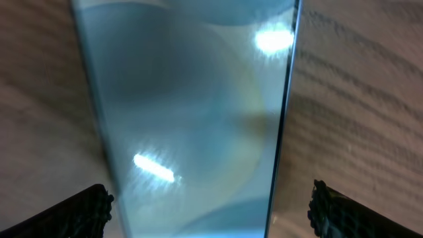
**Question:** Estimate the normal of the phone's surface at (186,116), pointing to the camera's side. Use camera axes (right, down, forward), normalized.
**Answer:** x=0.09, y=0.38, z=-0.92

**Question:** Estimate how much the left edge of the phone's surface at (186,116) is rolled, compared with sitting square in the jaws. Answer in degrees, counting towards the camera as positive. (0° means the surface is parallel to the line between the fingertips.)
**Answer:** 6

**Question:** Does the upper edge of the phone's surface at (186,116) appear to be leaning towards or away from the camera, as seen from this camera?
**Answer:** towards the camera

